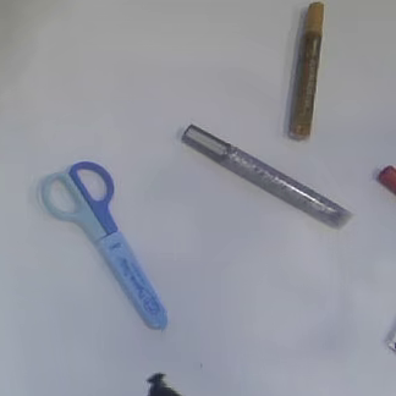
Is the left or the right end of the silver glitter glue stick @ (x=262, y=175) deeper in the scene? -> Right
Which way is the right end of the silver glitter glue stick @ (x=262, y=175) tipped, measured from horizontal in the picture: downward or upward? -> Down
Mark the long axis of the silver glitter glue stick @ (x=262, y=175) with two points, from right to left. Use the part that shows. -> (x=346, y=223) and (x=185, y=131)
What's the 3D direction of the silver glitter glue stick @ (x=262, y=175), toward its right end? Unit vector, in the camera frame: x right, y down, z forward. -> x=0.83, y=0.51, z=0.20
